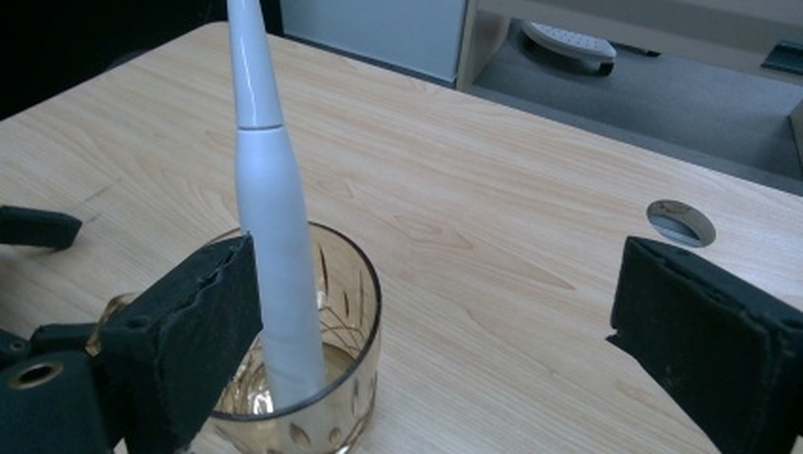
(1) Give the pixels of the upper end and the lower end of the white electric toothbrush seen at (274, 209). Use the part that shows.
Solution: (242, 0) and (304, 402)
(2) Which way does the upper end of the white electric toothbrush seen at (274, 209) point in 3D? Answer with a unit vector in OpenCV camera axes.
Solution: x=-0.06, y=-0.95, z=-0.31
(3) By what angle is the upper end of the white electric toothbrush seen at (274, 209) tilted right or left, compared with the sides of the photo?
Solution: left by 9°
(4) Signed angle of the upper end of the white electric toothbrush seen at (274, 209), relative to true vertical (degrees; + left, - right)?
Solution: -8
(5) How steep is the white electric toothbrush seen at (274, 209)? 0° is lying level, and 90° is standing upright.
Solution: 58°
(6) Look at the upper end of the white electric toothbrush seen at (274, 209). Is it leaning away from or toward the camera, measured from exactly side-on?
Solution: toward
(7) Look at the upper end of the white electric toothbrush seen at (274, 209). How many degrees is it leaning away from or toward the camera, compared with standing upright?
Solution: away by 31°
